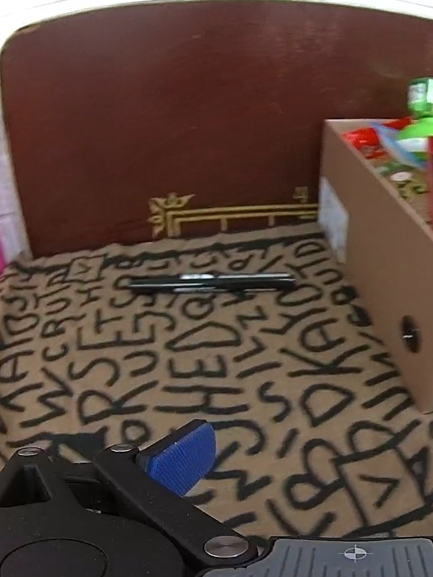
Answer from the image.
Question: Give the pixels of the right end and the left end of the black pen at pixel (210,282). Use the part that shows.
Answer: (295,281) and (126,285)

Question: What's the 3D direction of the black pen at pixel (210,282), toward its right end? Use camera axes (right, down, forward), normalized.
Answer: (0.99, -0.02, -0.11)

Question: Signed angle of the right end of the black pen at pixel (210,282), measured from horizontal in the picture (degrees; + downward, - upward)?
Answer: -2

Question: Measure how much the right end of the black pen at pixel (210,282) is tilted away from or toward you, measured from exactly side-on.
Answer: toward by 7 degrees

